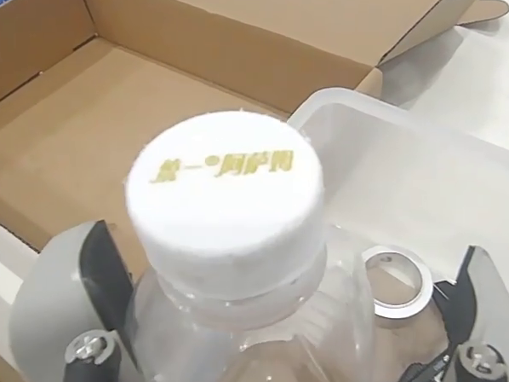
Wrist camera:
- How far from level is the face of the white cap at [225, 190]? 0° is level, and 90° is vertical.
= 3 degrees
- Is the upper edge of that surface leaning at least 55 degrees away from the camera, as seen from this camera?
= no
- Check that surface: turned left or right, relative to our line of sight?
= left
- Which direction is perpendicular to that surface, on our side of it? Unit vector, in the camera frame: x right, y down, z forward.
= [-0.12, -0.60, -0.79]
